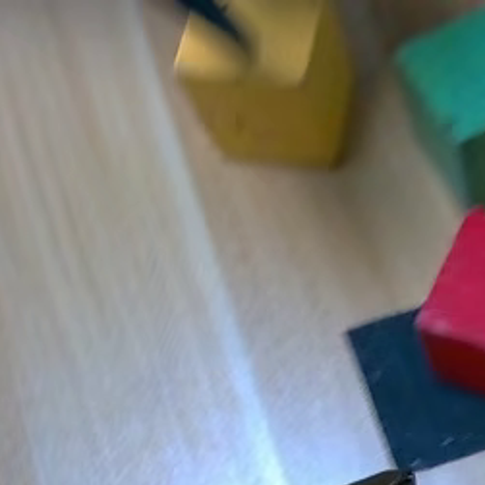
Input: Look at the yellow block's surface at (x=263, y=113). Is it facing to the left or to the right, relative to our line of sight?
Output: Left
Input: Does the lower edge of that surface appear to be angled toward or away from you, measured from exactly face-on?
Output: Away
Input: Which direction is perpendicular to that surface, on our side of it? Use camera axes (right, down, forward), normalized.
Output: x=-0.26, y=0.80, z=-0.54
